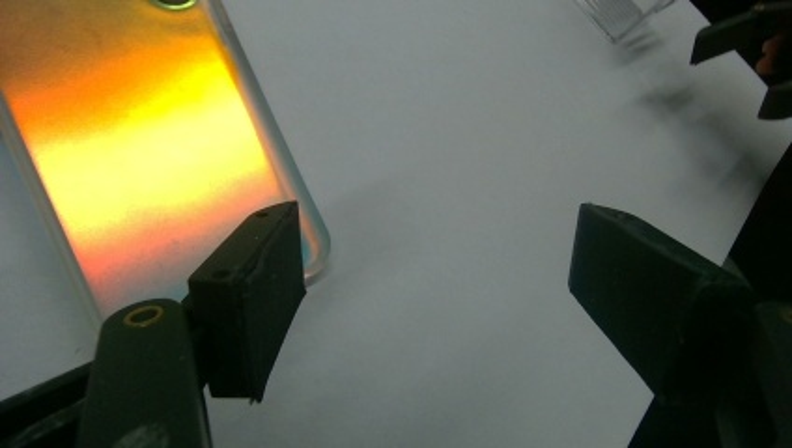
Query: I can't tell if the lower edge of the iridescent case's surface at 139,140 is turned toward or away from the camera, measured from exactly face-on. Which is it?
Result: Toward the camera
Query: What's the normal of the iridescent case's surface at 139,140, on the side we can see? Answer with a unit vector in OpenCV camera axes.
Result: (0.42, -0.37, -0.83)
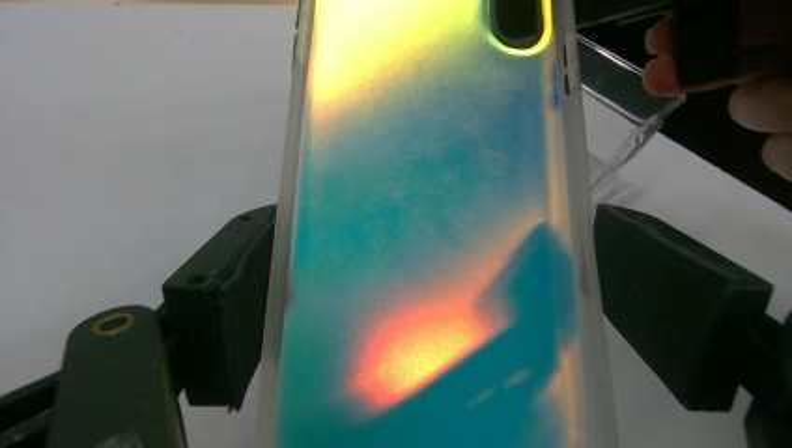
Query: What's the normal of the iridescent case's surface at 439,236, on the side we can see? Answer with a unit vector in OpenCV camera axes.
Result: (0.05, -0.25, -0.97)
